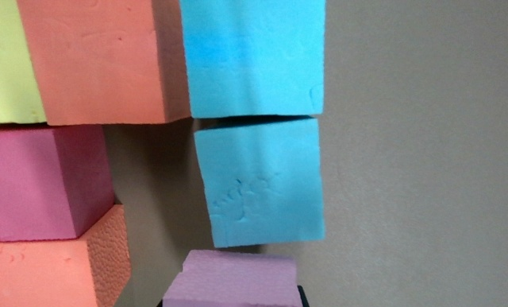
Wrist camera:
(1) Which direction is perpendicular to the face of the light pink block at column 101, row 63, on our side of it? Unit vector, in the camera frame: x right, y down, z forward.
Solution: [-0.05, 0.19, -0.98]
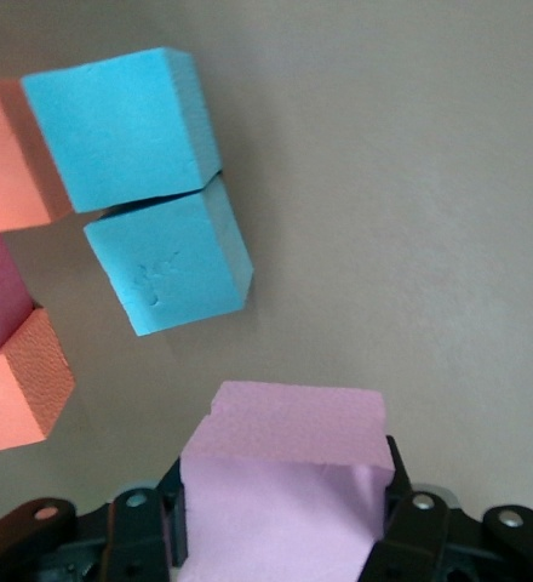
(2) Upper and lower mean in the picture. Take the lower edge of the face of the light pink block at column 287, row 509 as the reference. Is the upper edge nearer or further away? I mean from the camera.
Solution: nearer
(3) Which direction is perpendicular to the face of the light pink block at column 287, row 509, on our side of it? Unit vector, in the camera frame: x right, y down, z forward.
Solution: [-0.13, 0.08, -0.99]
